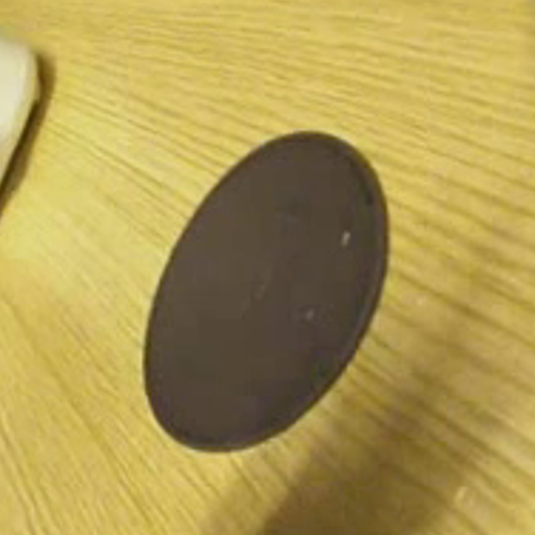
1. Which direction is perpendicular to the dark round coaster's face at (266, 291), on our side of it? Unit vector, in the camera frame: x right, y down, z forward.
(-0.73, -0.35, -0.59)
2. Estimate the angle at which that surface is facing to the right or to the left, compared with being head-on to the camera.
to the left by 50°
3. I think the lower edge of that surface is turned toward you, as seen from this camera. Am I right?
yes
